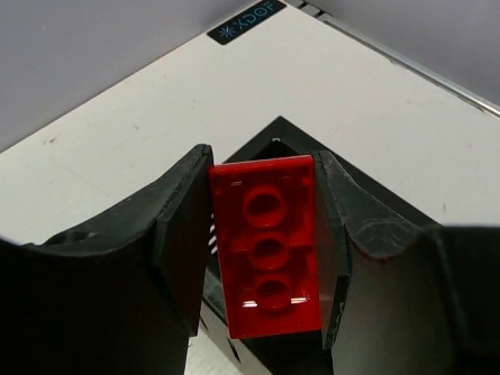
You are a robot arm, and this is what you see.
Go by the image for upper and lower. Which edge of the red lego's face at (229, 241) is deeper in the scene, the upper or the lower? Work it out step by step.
Normal (right, down, forward): x=-0.03, y=0.35, z=-0.94
Result: Lower.

